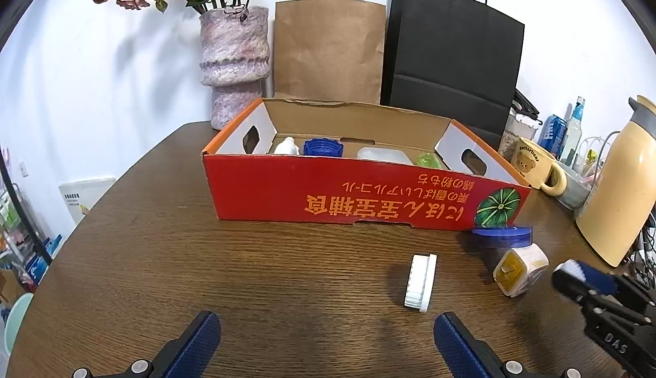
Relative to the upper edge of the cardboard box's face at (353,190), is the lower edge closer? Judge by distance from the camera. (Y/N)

N

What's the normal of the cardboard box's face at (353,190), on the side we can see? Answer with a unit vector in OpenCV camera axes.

(0.02, 0.58, -0.81)

